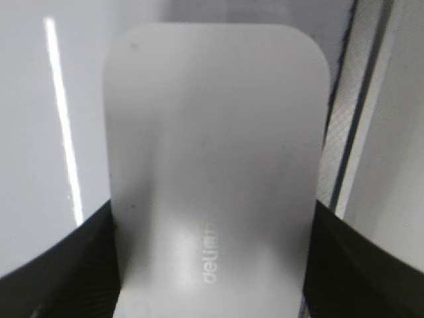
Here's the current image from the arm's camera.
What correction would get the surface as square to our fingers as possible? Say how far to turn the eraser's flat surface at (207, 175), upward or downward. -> Turn it 10° downward
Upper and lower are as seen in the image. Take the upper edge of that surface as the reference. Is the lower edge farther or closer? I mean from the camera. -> Farther
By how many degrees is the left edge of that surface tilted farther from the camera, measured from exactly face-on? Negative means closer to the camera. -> 4
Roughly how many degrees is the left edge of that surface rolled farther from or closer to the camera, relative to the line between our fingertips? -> 4° farther from the camera
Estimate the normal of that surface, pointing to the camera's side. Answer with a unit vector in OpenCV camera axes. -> (-0.05, 0.28, -0.96)
